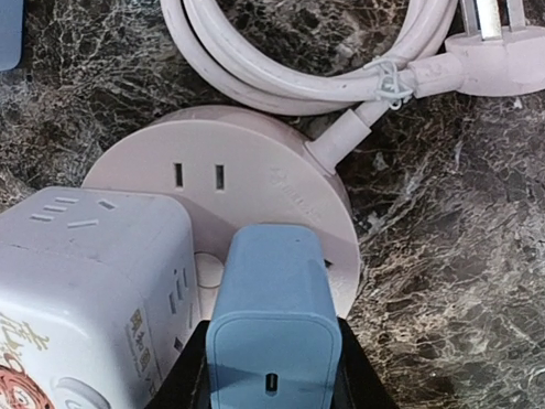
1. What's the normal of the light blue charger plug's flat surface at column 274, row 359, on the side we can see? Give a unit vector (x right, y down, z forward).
[-0.02, 0.32, -0.95]
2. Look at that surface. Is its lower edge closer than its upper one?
no
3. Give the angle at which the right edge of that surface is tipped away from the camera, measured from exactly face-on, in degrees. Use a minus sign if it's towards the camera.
-1
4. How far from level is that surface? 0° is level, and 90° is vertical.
5 degrees
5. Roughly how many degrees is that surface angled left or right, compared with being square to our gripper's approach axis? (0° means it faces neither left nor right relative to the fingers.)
left by 1 degree
